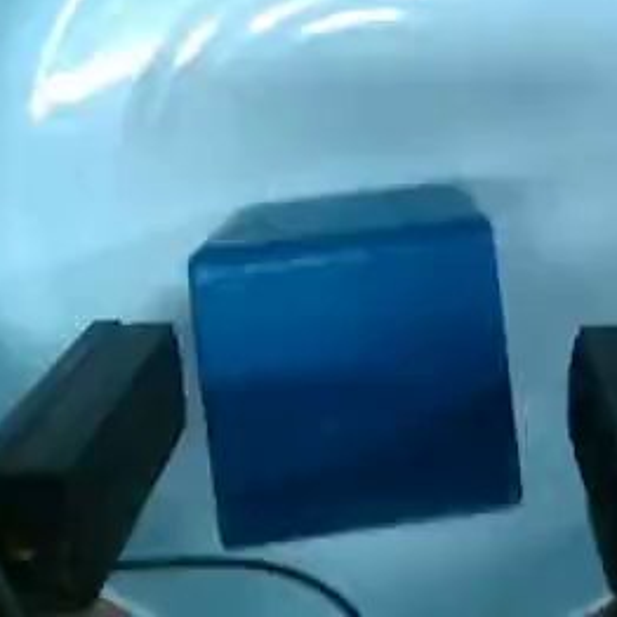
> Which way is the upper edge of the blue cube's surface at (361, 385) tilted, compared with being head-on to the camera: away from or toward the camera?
Toward
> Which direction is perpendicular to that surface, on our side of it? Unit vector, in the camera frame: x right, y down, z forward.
[-0.04, 0.26, -0.97]
